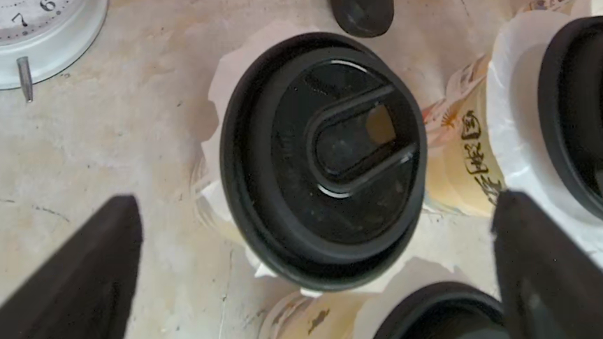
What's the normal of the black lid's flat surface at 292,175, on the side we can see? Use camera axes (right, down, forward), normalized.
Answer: [0.38, -0.08, -0.92]
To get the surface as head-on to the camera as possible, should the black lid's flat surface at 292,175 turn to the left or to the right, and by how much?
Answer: Turn it left by 22°.
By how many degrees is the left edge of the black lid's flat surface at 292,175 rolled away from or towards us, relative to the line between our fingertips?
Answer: Towards by 24°.
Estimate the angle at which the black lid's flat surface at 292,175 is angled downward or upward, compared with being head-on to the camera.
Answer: Up by 4°.
